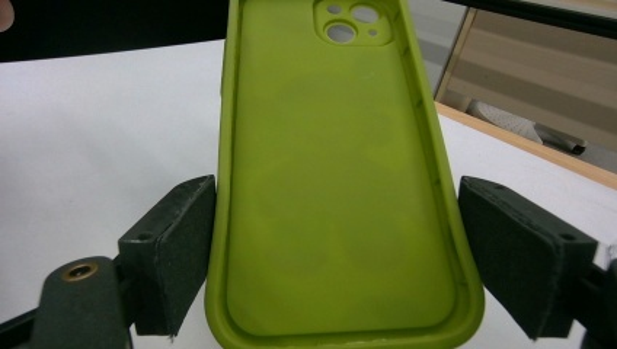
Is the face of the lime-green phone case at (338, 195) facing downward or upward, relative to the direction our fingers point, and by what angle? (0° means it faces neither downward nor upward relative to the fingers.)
40 degrees up
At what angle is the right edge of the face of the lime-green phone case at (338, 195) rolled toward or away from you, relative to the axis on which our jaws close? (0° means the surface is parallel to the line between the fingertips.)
3 degrees away
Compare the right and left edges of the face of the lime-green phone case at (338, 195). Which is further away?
right
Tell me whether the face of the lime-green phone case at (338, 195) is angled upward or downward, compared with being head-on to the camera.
up
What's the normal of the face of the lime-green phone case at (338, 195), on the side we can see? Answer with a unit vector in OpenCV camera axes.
x=0.07, y=-0.39, z=-0.92
